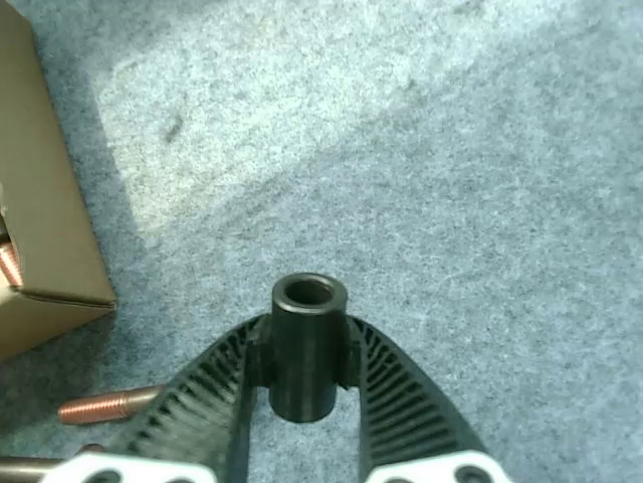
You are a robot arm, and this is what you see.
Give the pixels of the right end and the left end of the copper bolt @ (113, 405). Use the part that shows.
(163, 393) and (58, 417)

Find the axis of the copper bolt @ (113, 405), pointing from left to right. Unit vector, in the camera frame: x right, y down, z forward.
(0.95, -0.26, -0.17)

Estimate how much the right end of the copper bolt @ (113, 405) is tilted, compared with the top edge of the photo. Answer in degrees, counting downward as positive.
-13

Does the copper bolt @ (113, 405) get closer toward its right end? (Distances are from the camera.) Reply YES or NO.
YES

